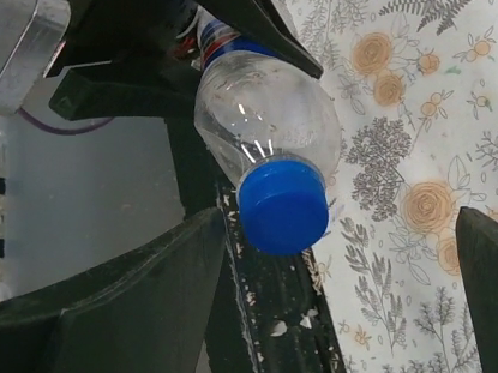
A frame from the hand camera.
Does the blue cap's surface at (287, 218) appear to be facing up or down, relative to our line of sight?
Down

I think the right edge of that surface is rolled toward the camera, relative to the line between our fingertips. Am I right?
No

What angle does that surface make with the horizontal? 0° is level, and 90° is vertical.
59 degrees

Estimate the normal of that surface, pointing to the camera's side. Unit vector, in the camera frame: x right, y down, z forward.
x=-0.01, y=0.51, z=-0.86

